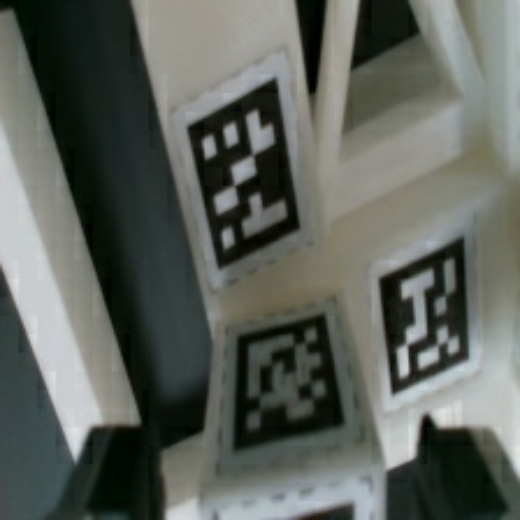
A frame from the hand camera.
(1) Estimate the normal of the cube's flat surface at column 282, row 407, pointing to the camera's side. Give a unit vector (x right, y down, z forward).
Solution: (-0.16, -0.87, -0.46)
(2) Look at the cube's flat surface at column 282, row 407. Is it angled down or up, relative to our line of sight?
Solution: up
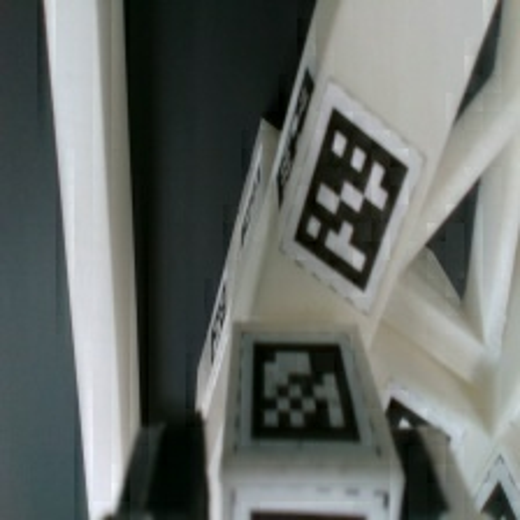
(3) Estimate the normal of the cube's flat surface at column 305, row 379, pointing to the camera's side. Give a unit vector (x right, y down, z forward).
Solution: (-0.01, -0.92, -0.39)
